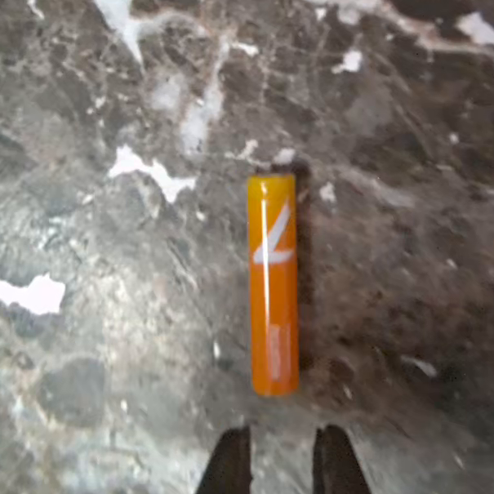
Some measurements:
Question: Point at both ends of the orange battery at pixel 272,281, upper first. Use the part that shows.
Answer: 269,175 and 276,395

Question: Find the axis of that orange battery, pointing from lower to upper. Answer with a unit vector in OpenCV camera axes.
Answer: [-0.04, -0.97, -0.22]

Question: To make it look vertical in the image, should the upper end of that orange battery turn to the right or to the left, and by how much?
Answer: Turn it 2 degrees to the right.

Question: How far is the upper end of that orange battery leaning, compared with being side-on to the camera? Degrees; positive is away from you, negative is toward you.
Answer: -17

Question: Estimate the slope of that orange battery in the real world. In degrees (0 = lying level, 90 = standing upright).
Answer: 0 degrees.

